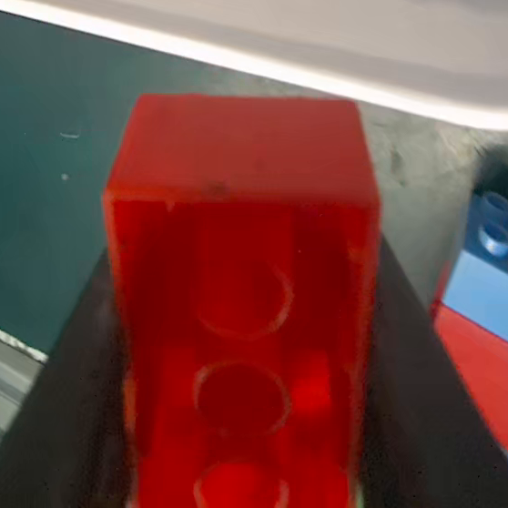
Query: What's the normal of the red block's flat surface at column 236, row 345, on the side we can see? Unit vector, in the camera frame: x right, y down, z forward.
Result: (-0.04, 0.62, -0.79)
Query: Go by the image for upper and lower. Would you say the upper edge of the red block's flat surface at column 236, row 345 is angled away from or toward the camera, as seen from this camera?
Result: Toward the camera.
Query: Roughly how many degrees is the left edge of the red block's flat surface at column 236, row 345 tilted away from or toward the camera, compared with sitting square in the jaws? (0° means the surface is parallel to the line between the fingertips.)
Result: Away from the camera by 5°.
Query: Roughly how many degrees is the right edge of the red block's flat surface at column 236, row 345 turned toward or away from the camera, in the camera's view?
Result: Toward the camera by 5°.
